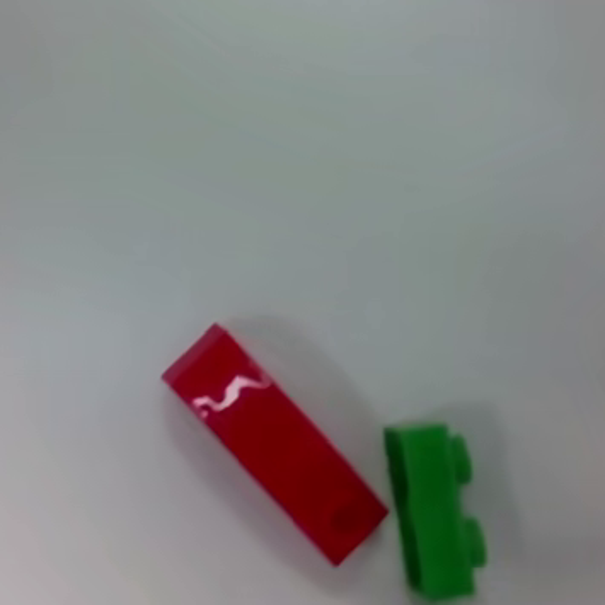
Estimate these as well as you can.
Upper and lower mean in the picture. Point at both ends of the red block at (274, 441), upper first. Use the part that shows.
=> (188, 350) and (364, 538)
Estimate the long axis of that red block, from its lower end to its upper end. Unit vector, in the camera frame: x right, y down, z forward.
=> [-0.69, -0.72, -0.11]
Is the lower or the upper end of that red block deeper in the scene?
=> Lower.
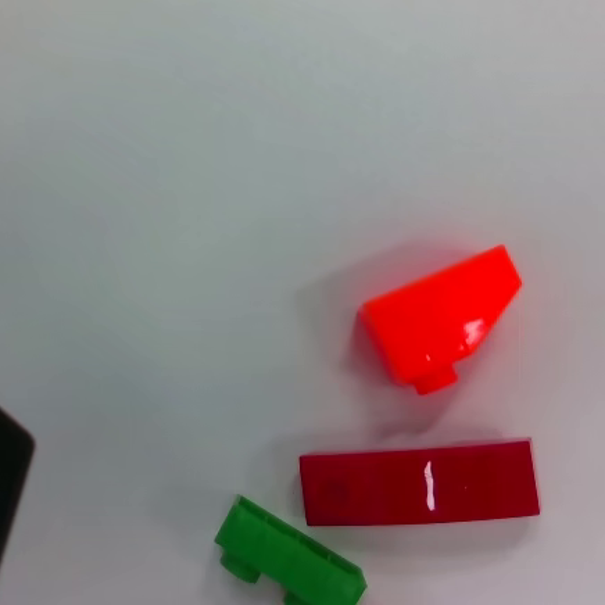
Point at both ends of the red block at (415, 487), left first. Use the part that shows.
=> (302, 493) and (536, 480)
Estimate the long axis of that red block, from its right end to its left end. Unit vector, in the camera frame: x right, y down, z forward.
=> [-0.99, 0.11, 0.04]
